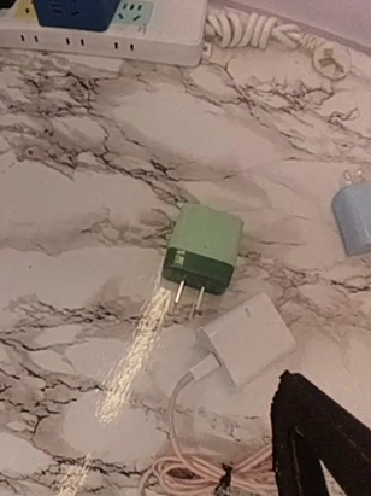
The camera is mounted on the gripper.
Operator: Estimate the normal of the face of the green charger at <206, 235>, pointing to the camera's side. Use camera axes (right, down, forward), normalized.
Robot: (0.11, -0.40, -0.91)
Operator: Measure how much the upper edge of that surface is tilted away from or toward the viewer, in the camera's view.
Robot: Away by 25°.
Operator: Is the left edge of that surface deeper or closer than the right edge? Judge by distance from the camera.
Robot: Closer.
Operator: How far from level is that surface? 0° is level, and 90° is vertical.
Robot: 5°.
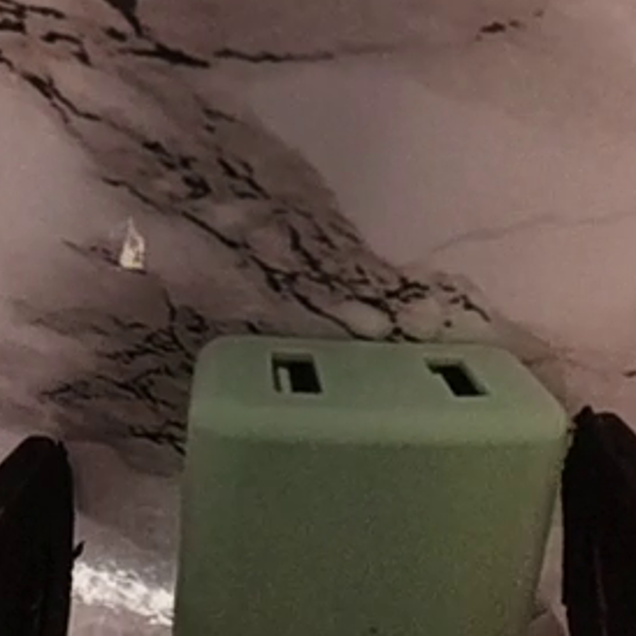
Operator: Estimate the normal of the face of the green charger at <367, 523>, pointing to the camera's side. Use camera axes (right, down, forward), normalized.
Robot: (0.08, 0.27, -0.96)
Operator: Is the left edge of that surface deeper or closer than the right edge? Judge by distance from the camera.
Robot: Closer.
